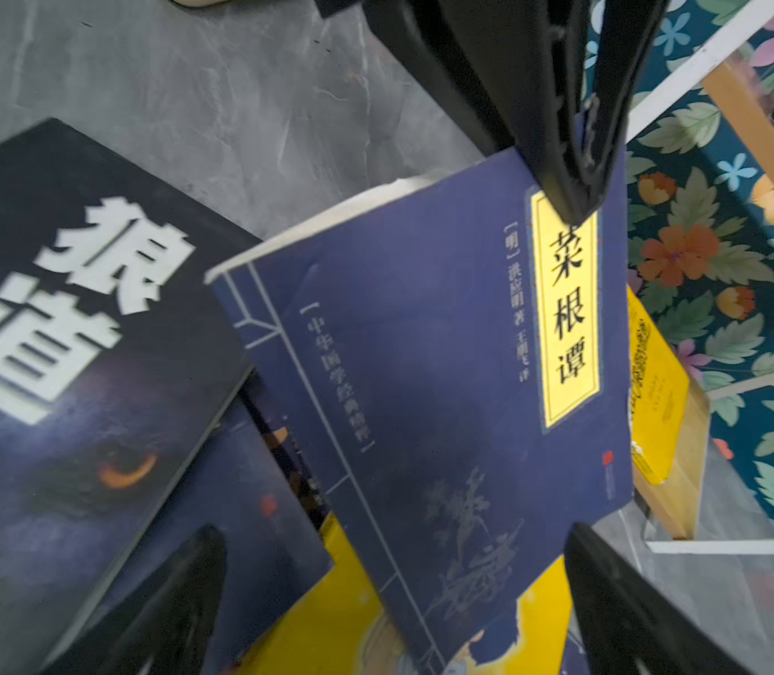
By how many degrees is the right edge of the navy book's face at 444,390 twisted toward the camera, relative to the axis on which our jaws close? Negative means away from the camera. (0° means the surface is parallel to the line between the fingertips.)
-29

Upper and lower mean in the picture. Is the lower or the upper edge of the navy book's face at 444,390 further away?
the lower edge

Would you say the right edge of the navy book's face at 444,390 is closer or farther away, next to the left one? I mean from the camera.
farther away

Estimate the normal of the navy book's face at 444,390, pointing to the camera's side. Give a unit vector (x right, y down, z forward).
x=0.48, y=0.31, z=-0.82

